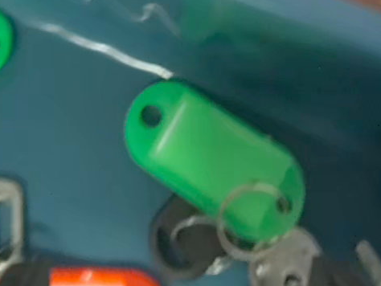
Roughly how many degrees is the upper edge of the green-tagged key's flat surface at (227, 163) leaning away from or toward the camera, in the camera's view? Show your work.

Normal (right, down, forward): [-0.02, -0.04, -1.00]
Result: Away by 1 deg.

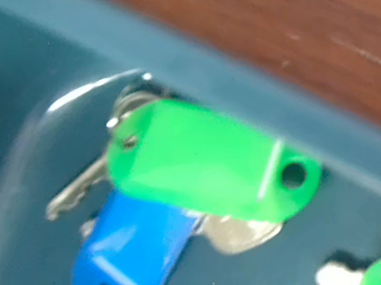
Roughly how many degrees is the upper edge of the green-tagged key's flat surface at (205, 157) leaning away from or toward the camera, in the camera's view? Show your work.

Normal (right, down, forward): [-0.37, -0.09, -0.93]
Result: Away by 4 deg.

